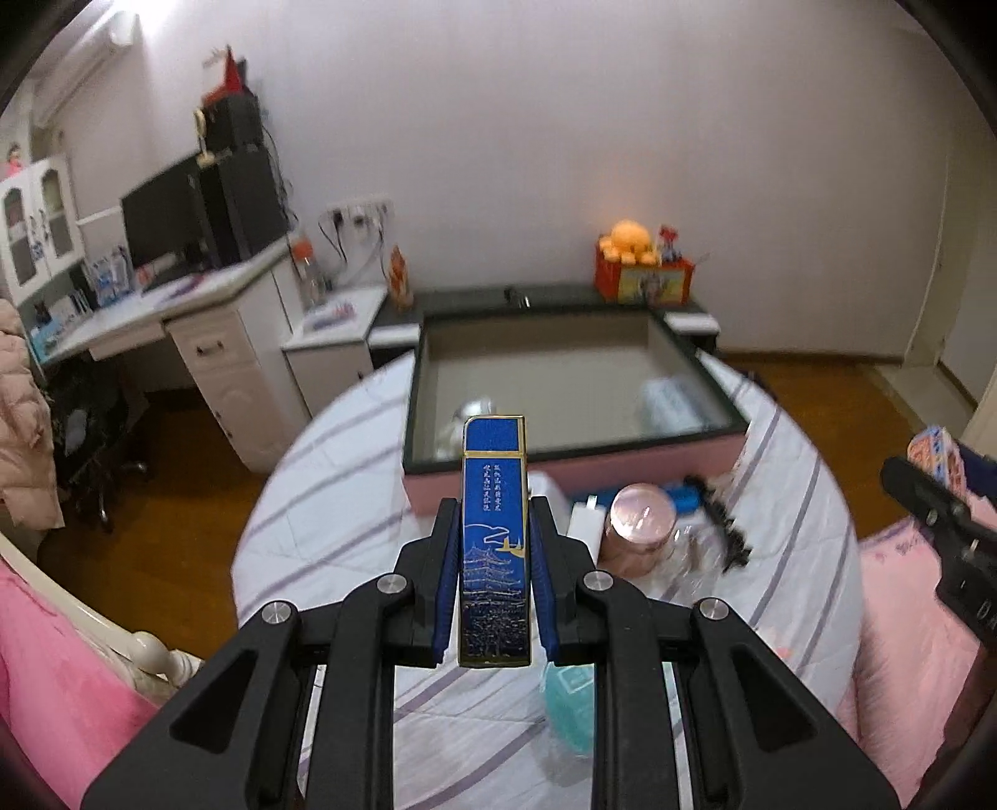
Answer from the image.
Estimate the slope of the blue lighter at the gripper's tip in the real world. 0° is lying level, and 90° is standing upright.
20 degrees.

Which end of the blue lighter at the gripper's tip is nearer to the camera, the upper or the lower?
Lower.

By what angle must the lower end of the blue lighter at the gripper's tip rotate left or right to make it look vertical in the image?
0 degrees.

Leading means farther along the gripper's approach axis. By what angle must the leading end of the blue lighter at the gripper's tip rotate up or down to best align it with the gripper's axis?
Turn it down by 45 degrees.

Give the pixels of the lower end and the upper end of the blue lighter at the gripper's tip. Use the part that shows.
column 494, row 669 and column 495, row 415

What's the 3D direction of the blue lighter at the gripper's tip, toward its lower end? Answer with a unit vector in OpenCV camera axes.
(0.00, 0.86, -0.51)

